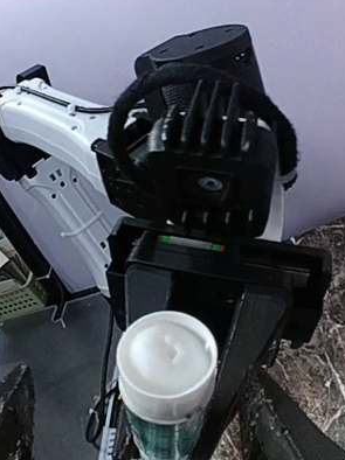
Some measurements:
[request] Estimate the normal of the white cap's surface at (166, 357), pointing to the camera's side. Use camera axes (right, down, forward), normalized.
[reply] [-0.07, -0.54, -0.84]
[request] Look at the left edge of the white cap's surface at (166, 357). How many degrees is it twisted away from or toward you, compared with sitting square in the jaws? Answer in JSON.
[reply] {"direction": "away", "degrees": 7}
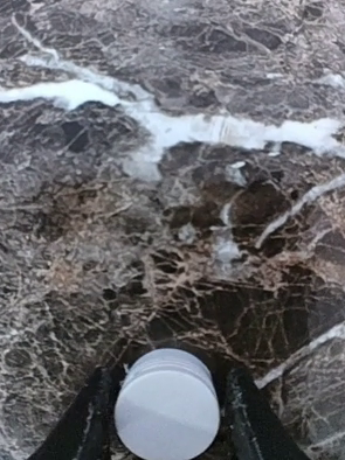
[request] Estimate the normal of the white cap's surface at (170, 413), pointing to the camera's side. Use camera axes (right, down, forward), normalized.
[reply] [-0.04, -0.08, -1.00]
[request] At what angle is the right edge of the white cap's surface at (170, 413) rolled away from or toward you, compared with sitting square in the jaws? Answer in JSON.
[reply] {"direction": "toward", "degrees": 2}
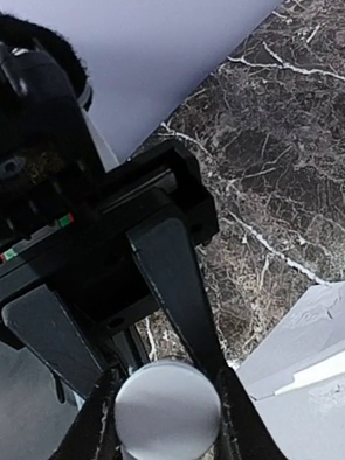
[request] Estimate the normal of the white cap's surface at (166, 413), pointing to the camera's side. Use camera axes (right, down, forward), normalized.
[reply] [-0.02, -0.25, -0.97]
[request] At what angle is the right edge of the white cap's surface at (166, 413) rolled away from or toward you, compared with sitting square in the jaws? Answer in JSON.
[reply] {"direction": "toward", "degrees": 2}
